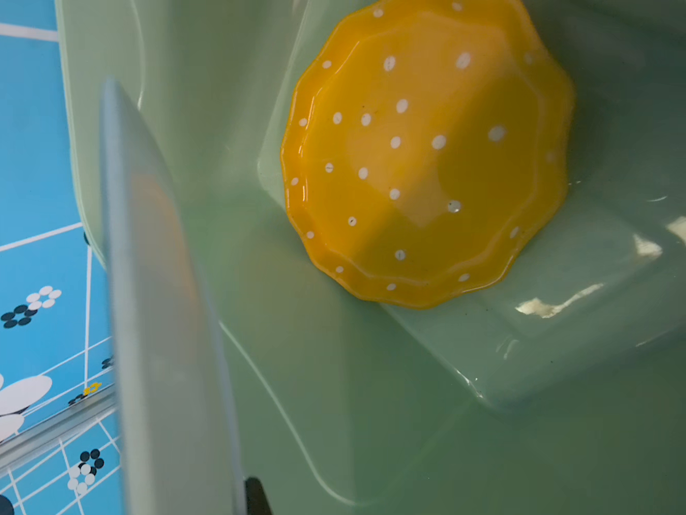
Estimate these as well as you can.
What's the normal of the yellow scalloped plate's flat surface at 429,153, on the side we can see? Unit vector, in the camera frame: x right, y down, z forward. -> x=-0.57, y=0.31, z=-0.76
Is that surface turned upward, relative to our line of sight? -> No.
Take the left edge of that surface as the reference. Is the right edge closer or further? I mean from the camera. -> Closer.
